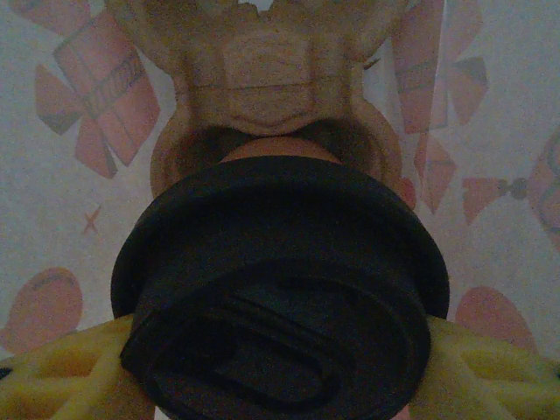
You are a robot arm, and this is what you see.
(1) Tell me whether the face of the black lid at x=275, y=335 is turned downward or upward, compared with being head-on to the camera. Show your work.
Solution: Normal (right, down, forward): [0.06, 0.45, -0.89]
Result: downward
